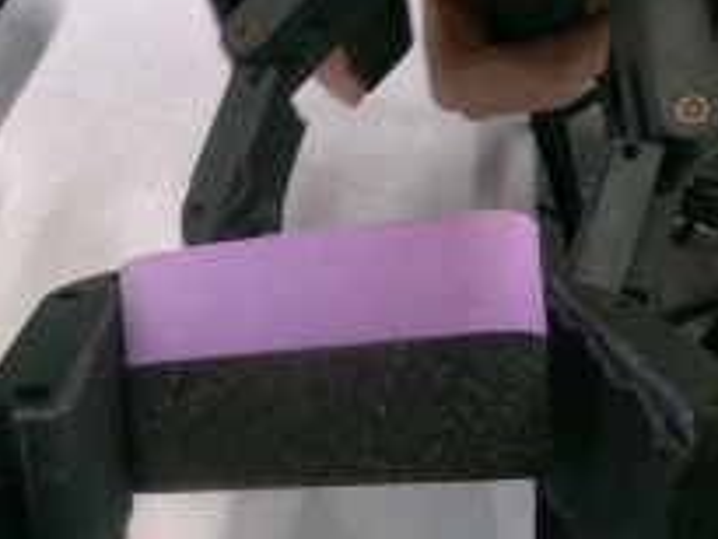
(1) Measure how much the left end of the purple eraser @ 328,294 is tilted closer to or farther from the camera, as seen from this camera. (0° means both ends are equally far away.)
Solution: 4° farther from the camera
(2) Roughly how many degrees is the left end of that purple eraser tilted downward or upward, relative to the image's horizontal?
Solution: 7° downward
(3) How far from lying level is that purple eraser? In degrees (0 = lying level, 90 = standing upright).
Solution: 21°
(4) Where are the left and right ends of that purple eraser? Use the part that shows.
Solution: 121,318 and 542,270
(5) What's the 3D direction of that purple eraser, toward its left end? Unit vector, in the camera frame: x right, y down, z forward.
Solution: [-0.99, 0.11, 0.02]
